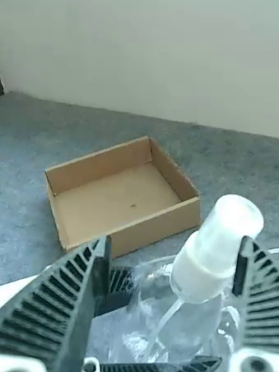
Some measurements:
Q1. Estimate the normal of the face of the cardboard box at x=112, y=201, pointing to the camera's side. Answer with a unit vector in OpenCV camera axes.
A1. [-0.16, -0.75, -0.64]

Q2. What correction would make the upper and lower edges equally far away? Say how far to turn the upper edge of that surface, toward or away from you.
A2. turn it 48° toward me

